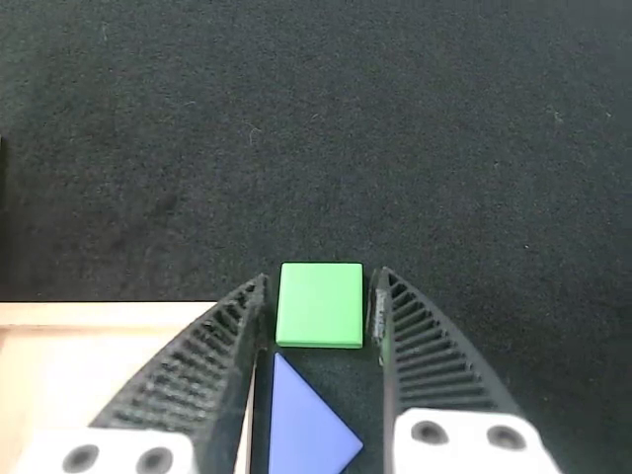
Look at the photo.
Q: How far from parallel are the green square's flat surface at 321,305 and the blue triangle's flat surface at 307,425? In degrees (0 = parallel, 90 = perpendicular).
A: 4 degrees.
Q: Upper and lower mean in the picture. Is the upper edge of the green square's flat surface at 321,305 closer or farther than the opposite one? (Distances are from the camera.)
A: Farther.
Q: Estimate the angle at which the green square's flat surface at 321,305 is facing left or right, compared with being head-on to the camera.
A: 1 degree left.
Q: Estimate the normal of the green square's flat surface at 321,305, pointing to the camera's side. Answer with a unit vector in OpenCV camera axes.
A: [-0.03, -0.38, -0.92]
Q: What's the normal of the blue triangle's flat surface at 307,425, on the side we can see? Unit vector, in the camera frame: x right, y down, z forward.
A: [-0.09, -0.40, -0.91]
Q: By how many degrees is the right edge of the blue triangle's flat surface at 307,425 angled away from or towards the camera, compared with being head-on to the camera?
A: 6 degrees towards the camera.
